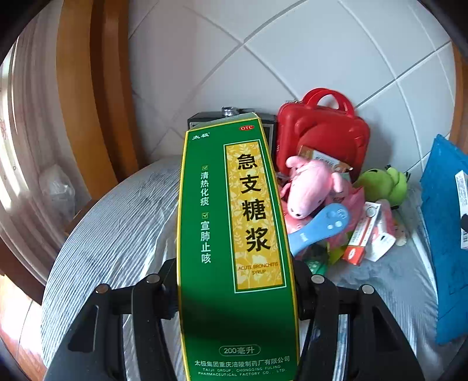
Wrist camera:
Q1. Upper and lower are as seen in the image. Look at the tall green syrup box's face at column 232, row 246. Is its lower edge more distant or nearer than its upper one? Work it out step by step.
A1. Normal (right, down, forward): x=-0.14, y=-0.49, z=-0.86
Result: nearer

